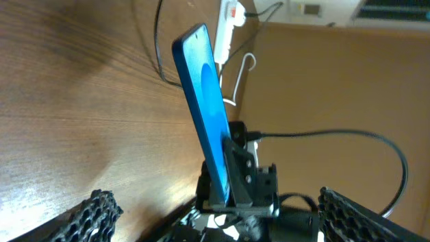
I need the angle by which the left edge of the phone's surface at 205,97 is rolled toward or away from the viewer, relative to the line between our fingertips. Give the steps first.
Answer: Normal (right, down, forward): (0.96, -0.07, -0.27)
Line between the fingertips: (1.00, 0.01, -0.02)
Result: 74° toward
